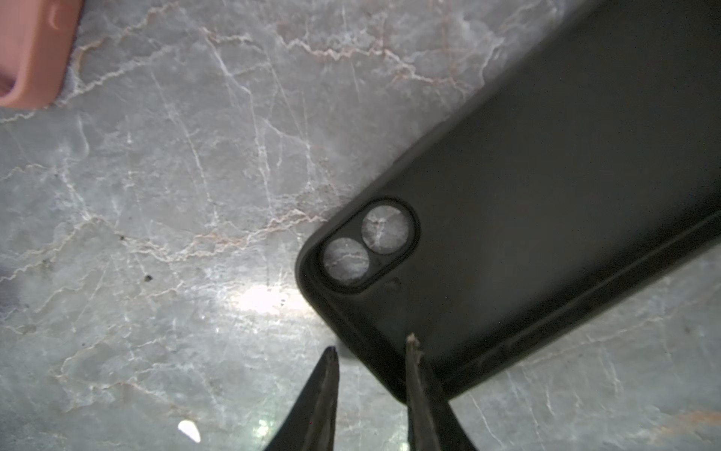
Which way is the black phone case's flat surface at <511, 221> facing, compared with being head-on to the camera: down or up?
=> down
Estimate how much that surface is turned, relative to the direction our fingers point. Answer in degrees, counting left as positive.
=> 6
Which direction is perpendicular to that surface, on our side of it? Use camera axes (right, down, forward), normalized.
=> [-0.13, 0.25, -0.96]
